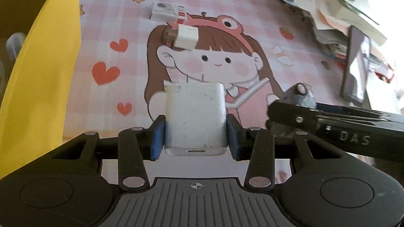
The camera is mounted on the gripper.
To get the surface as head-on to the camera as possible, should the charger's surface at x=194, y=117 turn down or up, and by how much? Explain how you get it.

Normal (right, down, forward): (0.00, -0.37, -0.93)
Result: turn it down by 21°

